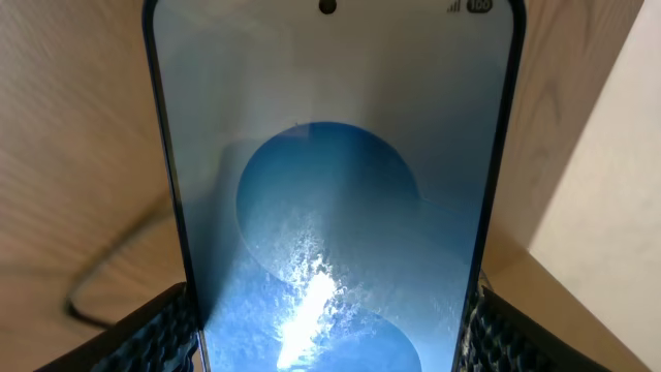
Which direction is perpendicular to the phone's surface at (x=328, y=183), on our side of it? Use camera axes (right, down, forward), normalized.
(-0.06, 0.34, -0.94)
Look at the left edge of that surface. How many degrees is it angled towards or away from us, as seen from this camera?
Away by 4 deg
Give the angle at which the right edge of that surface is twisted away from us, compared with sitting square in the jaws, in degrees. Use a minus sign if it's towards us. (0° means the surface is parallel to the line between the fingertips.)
-3
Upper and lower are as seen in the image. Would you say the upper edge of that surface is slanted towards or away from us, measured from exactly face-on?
Towards
